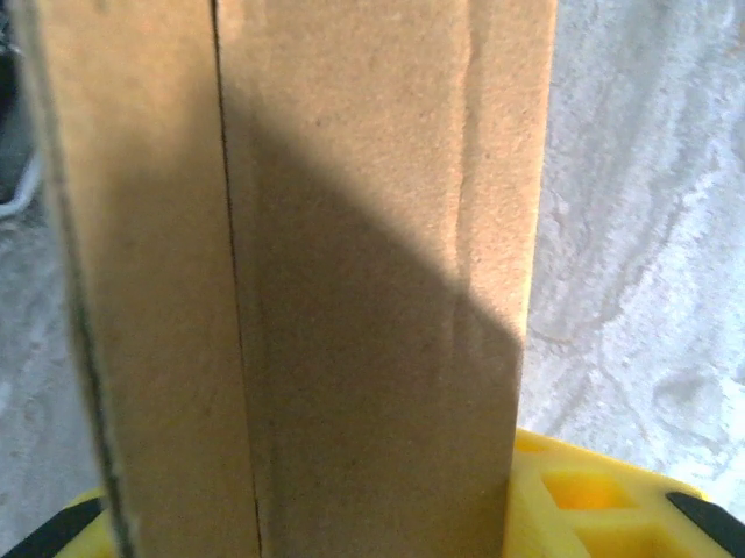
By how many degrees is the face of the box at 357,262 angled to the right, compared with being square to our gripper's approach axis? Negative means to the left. 9
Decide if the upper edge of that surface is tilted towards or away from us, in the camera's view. Towards
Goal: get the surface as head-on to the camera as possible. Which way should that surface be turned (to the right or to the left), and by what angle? Turn it 6° left
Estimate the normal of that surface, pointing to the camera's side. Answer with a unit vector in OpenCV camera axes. x=0.13, y=0.25, z=-0.96
